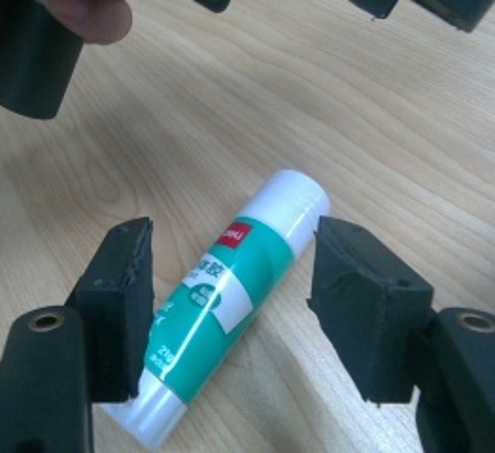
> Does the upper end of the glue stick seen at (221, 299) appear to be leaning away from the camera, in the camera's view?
Yes.
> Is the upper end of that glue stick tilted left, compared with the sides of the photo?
No.
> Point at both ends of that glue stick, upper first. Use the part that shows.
(305, 174) and (128, 433)
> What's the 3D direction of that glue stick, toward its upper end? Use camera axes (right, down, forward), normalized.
x=0.52, y=-0.75, z=0.41
